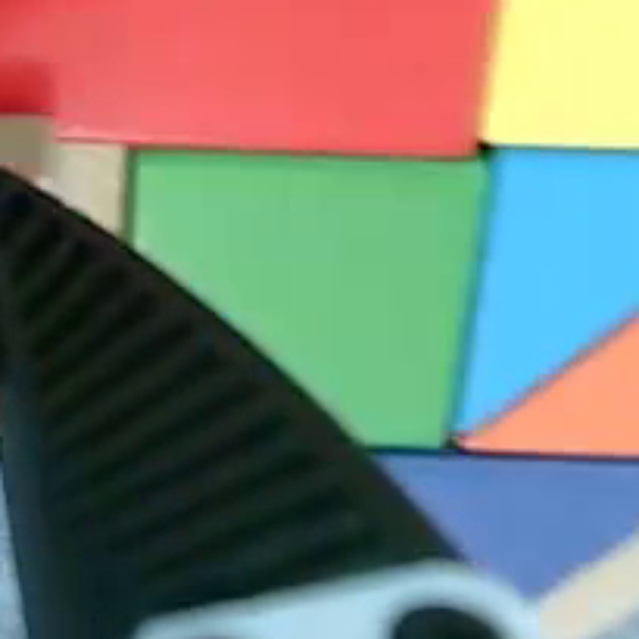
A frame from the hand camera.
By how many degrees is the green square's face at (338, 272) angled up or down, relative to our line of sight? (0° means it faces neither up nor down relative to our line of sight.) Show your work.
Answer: Normal (right, down, forward): (0.18, 0.58, -0.79)
Result: down by 34 degrees
